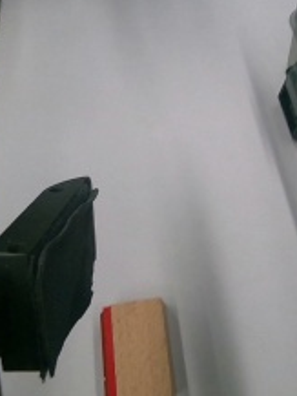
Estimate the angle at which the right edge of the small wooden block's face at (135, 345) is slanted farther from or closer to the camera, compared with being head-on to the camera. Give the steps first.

Normal (right, down, forward): x=-0.15, y=-0.38, z=-0.91
Result: closer by 10°

